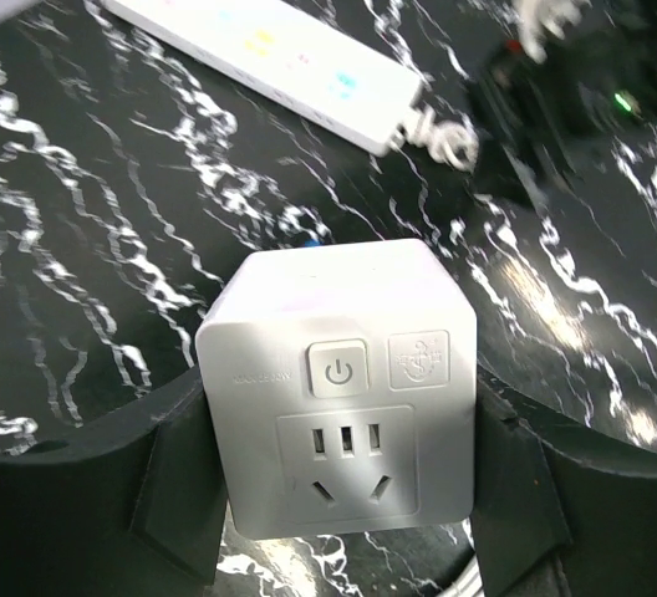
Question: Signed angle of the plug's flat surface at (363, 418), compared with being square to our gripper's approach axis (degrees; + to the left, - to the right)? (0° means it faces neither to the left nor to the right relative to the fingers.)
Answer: -2

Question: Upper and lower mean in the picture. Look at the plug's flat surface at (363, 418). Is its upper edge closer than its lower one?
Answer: Yes

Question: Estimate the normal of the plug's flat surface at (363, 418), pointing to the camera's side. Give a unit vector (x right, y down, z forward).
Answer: [-0.02, 0.28, -0.96]

